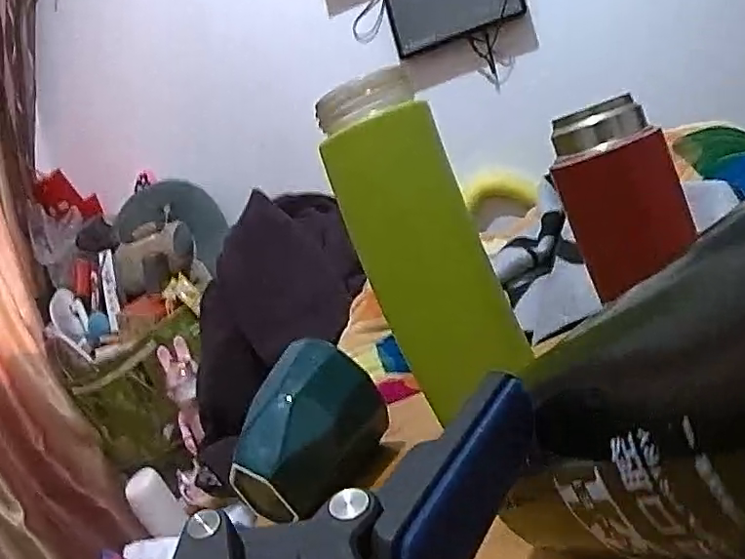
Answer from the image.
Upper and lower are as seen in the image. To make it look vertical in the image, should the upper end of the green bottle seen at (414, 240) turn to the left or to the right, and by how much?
turn it 24 degrees right
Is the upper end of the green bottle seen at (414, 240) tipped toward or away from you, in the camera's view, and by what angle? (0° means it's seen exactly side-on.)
6 degrees toward
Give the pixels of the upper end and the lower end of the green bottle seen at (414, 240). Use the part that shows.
(351, 80) and (493, 394)
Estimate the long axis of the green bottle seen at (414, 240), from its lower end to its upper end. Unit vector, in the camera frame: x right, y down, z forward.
(-0.46, -0.88, -0.12)
